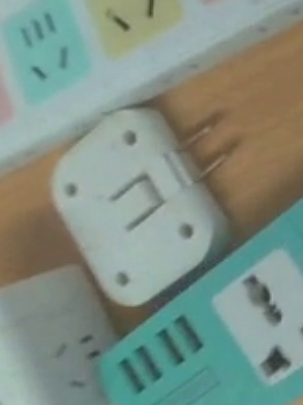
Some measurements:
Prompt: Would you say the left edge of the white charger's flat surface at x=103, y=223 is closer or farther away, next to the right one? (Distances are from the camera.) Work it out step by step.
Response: Normal (right, down, forward): [-0.56, 0.14, -0.81]
Result: farther away

